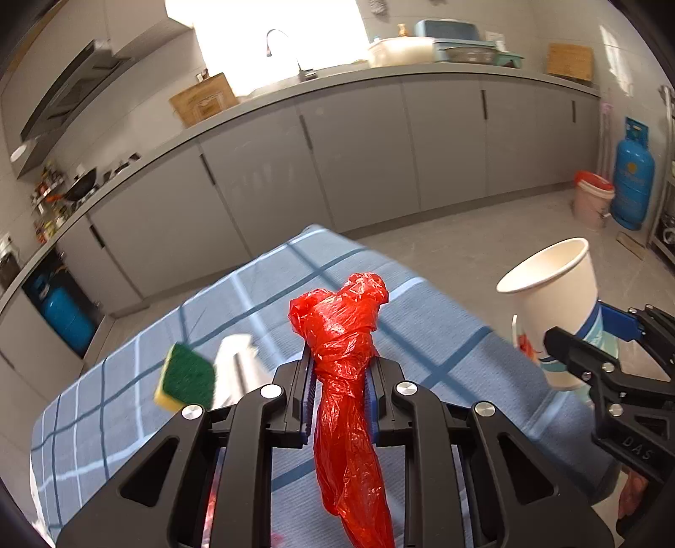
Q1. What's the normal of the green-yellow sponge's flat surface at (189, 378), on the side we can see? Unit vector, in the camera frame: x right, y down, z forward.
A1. [0.73, -0.65, -0.18]

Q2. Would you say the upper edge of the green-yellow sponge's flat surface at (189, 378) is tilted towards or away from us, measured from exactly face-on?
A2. Away from us

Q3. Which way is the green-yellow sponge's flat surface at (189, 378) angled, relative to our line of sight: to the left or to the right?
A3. To the right

